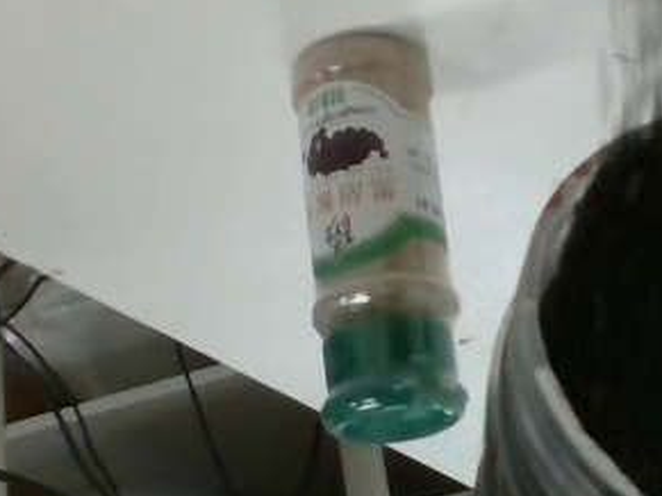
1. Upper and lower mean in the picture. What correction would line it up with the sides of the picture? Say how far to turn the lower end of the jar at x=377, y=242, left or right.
turn it left by 7°
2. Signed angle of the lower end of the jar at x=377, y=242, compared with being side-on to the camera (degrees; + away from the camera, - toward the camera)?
-26
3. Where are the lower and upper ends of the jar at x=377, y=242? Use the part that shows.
x=401, y=441 and x=352, y=32
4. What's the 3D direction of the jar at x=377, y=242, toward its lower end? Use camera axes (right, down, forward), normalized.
[0.09, 0.90, -0.42]
